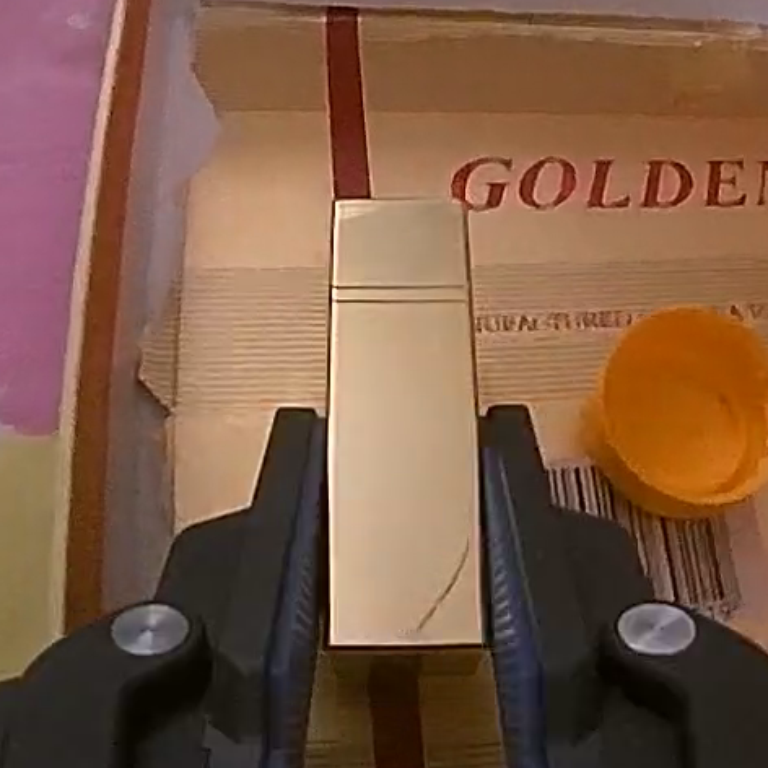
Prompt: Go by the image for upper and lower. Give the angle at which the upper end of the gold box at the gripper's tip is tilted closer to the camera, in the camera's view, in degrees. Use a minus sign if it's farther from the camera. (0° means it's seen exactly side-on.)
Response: -20

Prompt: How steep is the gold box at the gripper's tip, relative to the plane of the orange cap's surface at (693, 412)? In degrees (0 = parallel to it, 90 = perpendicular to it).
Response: 11 degrees

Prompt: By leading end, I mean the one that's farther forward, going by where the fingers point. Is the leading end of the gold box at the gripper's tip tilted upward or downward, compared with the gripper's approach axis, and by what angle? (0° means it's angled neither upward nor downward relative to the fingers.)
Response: 41 degrees upward

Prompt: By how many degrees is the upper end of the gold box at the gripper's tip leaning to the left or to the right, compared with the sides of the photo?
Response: 2 degrees to the left

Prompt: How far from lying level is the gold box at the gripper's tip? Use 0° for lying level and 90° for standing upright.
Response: 6 degrees

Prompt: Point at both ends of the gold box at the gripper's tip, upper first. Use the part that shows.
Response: (396, 198) and (411, 653)

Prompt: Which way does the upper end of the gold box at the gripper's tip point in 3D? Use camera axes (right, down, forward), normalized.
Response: x=-0.02, y=-0.93, z=0.37

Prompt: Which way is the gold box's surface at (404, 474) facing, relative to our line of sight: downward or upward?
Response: upward

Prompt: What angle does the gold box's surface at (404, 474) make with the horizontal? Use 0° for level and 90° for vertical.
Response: 7 degrees

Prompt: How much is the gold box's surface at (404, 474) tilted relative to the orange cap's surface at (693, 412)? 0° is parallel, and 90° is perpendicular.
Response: 11 degrees

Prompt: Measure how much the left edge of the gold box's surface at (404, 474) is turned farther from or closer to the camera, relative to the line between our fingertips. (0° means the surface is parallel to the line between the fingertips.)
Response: 3 degrees closer to the camera

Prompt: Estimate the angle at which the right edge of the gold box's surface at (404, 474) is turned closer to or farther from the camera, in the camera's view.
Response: 4 degrees farther from the camera

